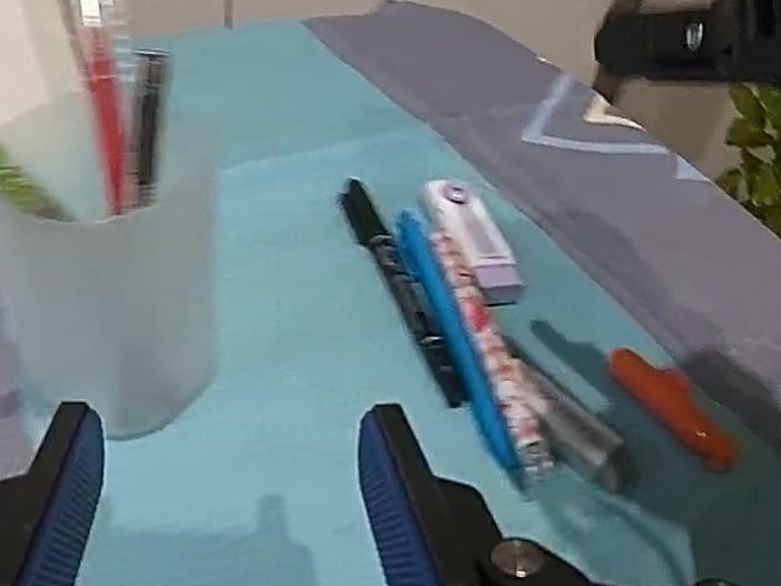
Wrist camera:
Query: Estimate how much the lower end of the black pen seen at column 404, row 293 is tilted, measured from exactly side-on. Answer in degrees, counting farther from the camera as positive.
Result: -41
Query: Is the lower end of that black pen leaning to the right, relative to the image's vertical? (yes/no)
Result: yes
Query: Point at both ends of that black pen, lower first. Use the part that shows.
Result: column 461, row 404 and column 345, row 184
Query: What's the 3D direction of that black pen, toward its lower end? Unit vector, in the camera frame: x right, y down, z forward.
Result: (0.35, 0.68, -0.65)
